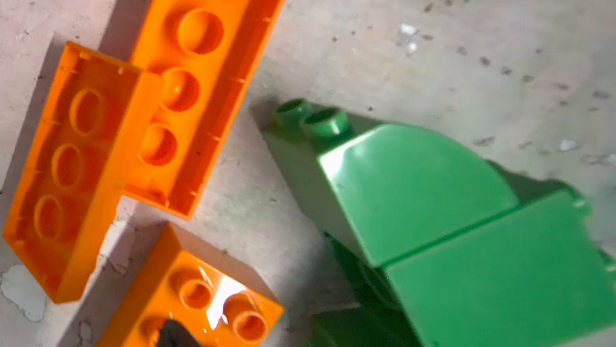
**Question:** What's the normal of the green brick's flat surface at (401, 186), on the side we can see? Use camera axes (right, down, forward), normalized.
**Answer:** [0.41, 0.26, -0.88]

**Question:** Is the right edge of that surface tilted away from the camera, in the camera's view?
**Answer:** yep

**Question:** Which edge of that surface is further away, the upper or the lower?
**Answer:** lower

